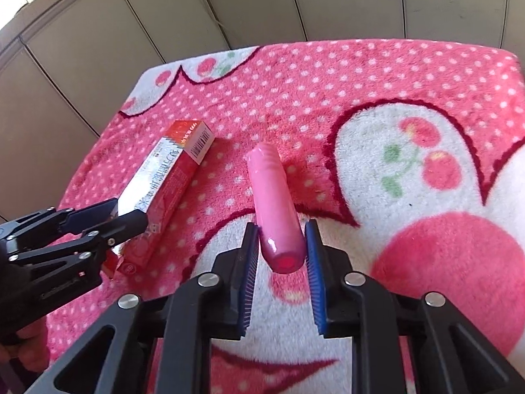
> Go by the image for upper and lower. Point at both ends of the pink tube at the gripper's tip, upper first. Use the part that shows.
(259, 142) and (290, 273)
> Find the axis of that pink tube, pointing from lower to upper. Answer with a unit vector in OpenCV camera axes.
(-0.12, -0.64, 0.76)
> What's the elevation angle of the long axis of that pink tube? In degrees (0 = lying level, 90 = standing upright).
15 degrees
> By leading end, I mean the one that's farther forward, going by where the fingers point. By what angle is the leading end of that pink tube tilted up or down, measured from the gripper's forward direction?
up by 18 degrees
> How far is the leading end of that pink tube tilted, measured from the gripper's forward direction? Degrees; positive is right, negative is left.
-11
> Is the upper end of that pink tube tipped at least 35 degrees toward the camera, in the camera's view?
nope
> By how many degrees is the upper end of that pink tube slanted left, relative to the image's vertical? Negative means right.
13
